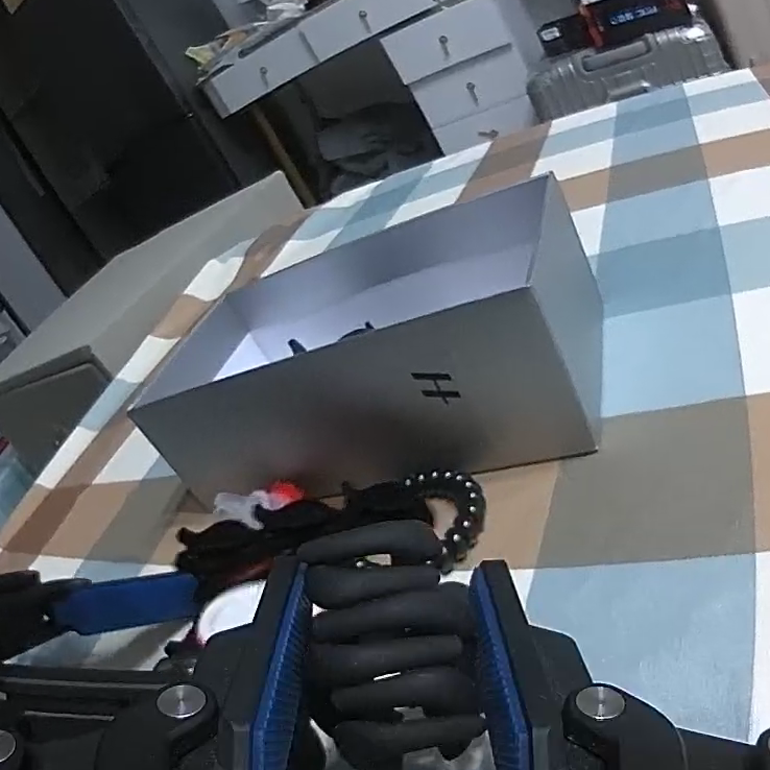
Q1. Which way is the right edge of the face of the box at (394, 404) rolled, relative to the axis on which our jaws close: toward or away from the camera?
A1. Toward.

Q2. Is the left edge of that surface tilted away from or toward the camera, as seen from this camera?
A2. Away.

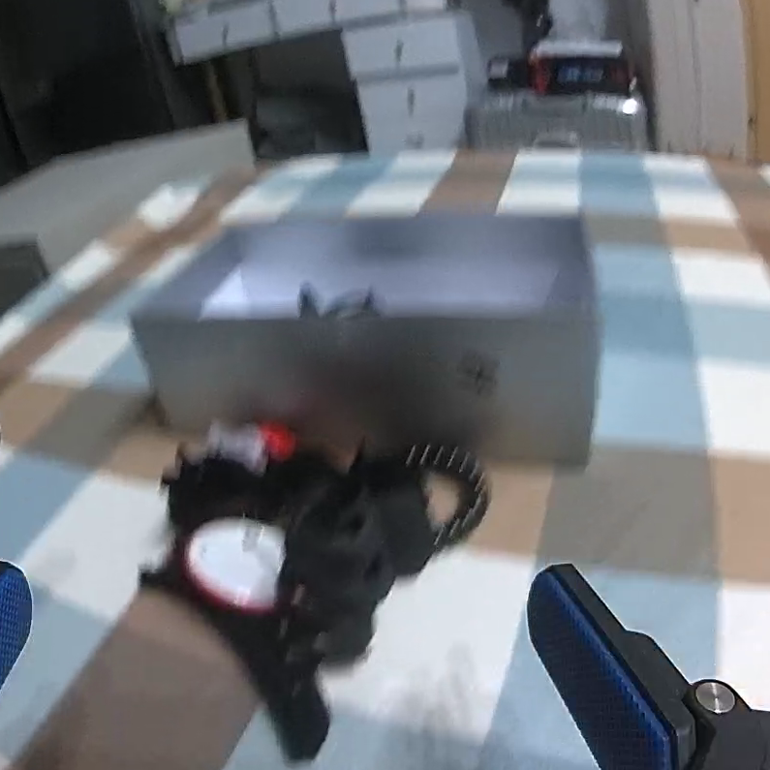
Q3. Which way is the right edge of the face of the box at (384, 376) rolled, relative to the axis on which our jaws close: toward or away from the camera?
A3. Toward.

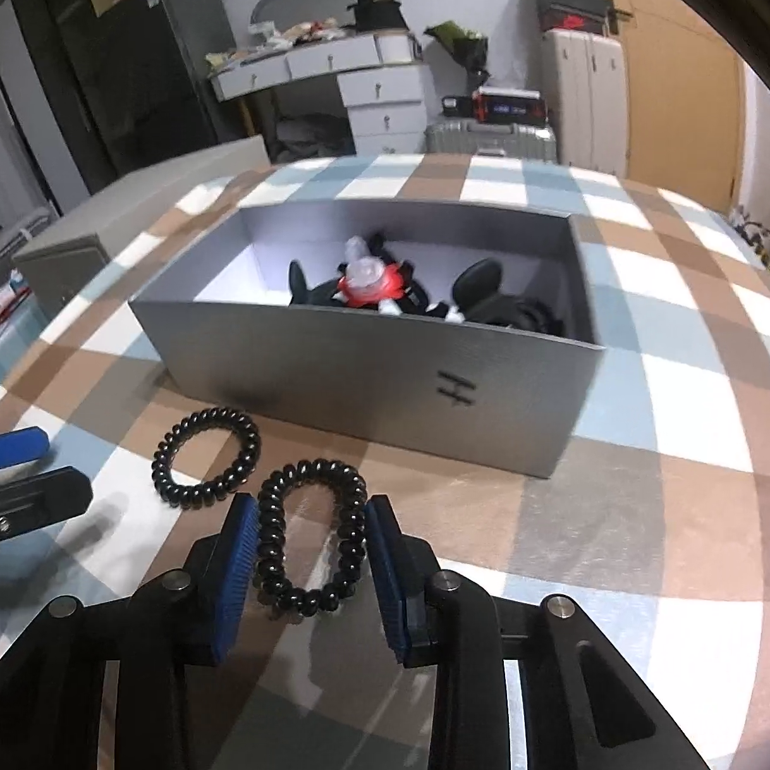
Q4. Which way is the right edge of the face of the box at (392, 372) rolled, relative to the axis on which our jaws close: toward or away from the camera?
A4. Toward.

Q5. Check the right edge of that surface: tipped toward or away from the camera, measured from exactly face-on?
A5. Toward.

